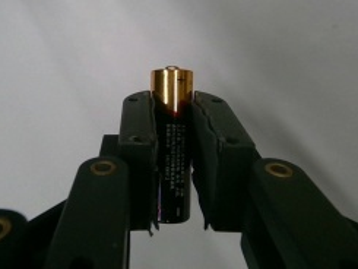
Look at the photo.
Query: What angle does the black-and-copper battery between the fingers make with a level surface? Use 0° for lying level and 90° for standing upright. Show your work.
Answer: Ends: upper (x=171, y=66); lower (x=176, y=223)
Axis, lower to upper (right, down, forward): [-0.03, -1.00, 0.03]
Up: [-0.11, -0.12, -0.99]
Result: 5 degrees
